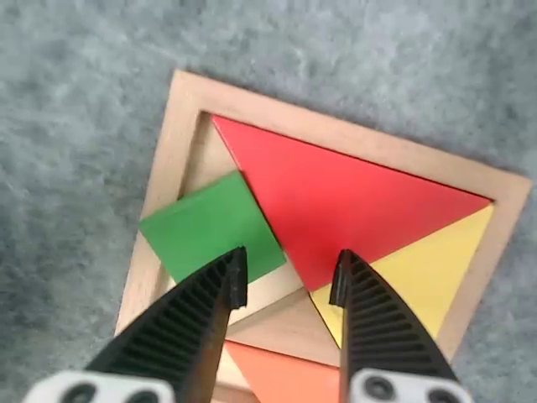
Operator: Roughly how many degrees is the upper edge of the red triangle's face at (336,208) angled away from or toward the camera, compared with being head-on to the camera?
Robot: Toward by 14°.
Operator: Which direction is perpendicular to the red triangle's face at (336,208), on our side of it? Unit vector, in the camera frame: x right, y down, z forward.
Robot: (-0.01, 0.22, -0.97)
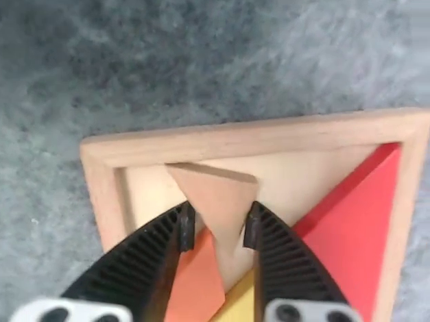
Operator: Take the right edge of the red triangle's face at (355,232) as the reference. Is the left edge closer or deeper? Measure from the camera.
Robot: Closer.
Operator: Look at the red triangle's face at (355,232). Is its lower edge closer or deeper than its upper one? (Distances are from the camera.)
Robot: Deeper.
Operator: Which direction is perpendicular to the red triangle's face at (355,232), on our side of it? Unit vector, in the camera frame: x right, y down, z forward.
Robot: (0.16, 0.38, -0.91)
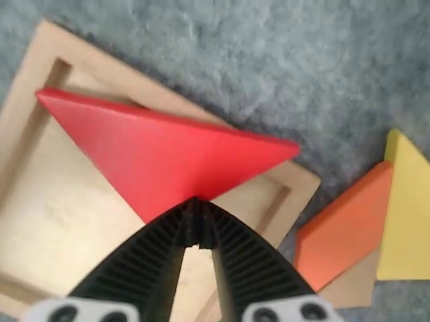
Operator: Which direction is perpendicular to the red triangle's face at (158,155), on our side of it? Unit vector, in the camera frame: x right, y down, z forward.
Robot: (-0.06, 0.41, -0.91)
